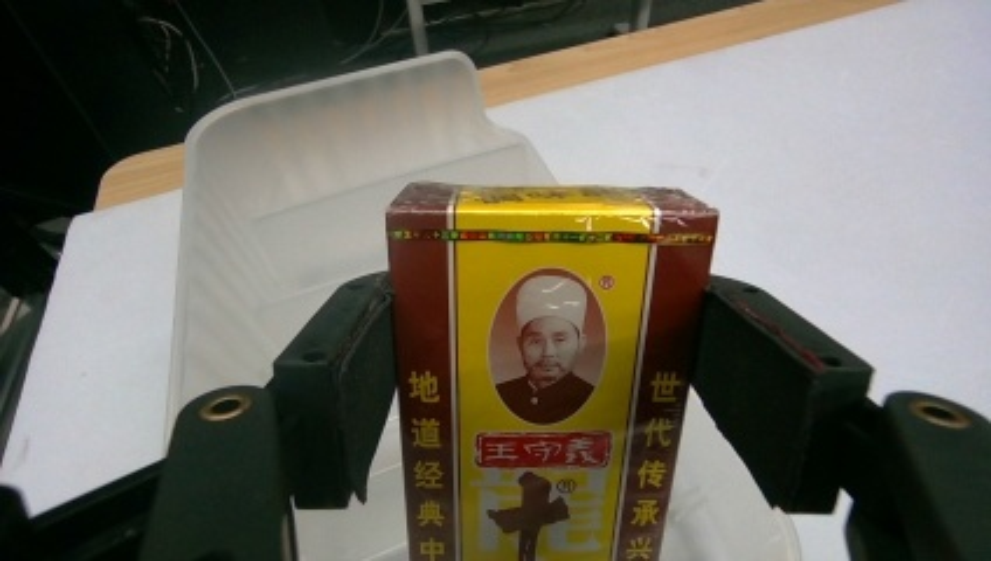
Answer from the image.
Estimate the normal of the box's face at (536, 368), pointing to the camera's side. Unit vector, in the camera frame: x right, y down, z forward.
[0.01, 0.29, -0.96]
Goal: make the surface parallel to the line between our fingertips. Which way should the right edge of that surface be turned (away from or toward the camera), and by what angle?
0°
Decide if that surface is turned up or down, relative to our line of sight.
Down
